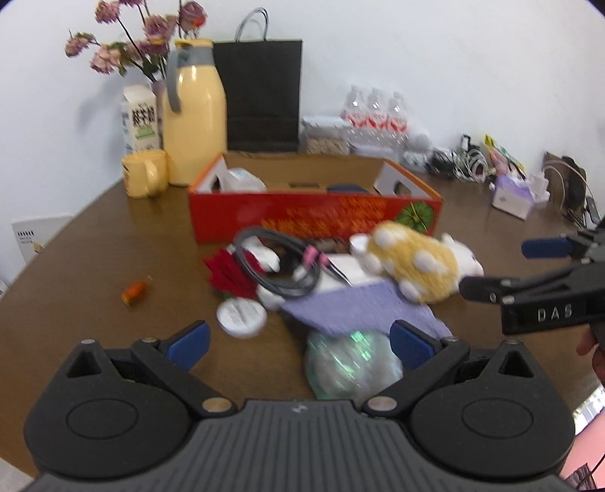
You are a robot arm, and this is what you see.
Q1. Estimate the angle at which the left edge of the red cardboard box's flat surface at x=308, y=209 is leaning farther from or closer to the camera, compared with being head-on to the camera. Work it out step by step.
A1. Normal (right, down, forward): x=0.09, y=0.55, z=-0.83
Result: 7° closer

